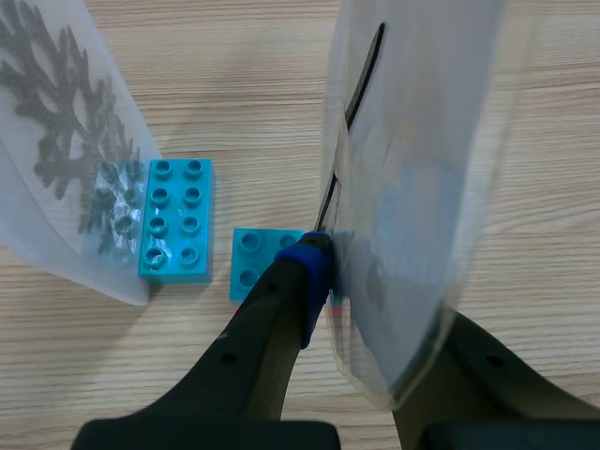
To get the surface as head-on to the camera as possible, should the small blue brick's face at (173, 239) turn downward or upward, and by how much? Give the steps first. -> Normal (right, down, forward): x=0.06, y=-0.37, z=-0.93
Result: Turn it down by 20 deg
